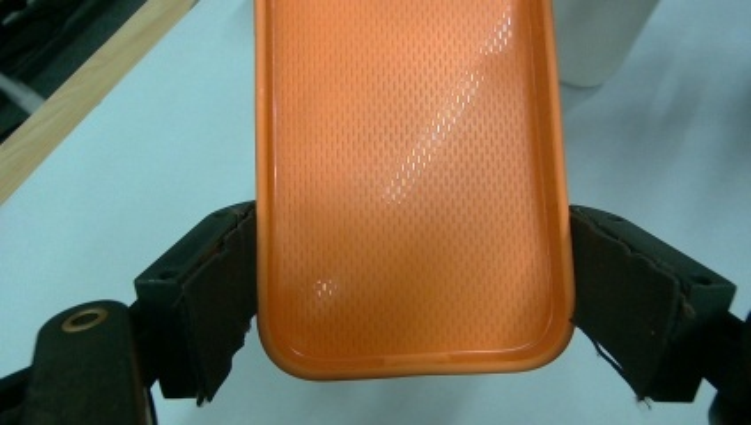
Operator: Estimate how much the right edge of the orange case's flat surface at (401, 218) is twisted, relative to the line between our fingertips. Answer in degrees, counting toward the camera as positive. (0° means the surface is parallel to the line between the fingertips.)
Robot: 0
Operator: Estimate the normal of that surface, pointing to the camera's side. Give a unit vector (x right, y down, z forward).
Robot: [0.01, -0.13, -0.99]
